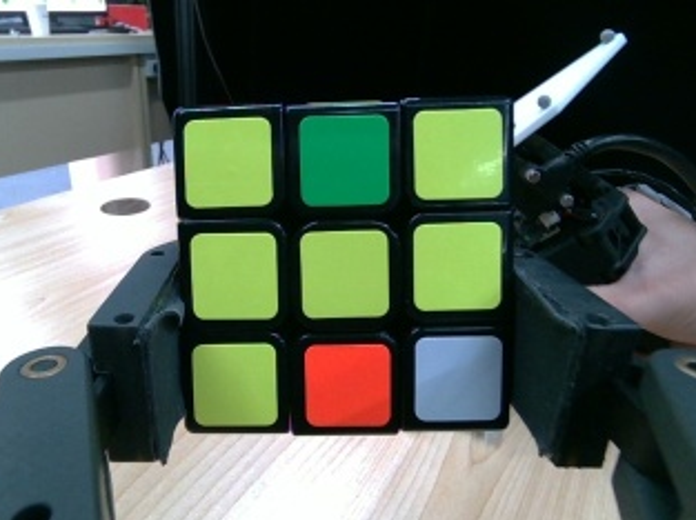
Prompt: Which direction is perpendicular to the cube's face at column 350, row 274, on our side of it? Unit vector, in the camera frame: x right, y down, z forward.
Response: [0.07, 0.06, -1.00]

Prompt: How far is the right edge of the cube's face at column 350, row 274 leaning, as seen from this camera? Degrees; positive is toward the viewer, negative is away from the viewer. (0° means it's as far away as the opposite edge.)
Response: -4

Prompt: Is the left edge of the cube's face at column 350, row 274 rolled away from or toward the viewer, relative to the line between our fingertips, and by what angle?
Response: away by 4 degrees

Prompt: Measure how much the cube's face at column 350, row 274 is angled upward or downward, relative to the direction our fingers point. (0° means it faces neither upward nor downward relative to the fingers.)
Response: up by 13 degrees

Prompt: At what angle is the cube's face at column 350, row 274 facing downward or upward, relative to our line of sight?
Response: down by 5 degrees

